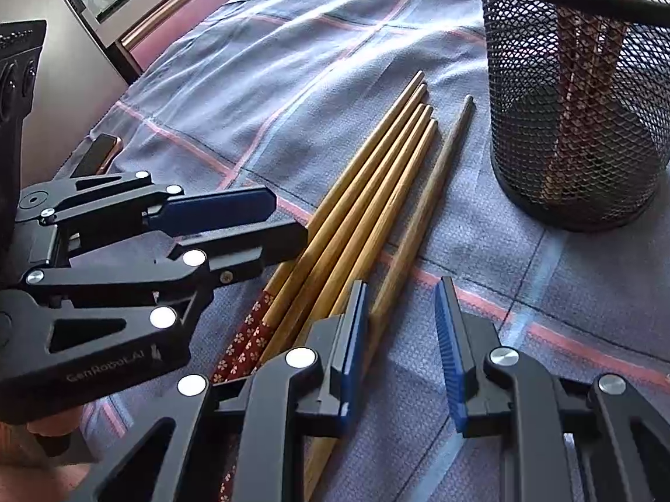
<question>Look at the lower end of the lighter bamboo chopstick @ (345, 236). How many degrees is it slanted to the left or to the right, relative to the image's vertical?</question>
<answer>To the left by 34 degrees.</answer>
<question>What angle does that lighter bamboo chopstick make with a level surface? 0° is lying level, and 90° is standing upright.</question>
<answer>2 degrees.</answer>
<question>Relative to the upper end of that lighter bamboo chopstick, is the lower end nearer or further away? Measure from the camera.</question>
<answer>Nearer.</answer>
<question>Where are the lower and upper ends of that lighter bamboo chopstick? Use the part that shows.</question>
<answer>(260, 365) and (434, 108)</answer>
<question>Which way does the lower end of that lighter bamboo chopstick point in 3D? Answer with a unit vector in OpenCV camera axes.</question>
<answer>[-0.55, 0.81, -0.20]</answer>
